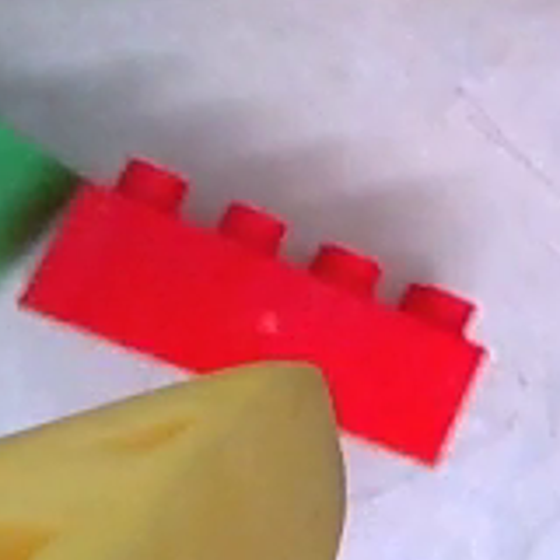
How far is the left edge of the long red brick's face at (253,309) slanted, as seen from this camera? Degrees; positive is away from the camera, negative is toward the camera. -2
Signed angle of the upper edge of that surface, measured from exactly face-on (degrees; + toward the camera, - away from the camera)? 3
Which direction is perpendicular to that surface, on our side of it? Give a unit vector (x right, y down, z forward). x=0.04, y=0.03, z=-1.00
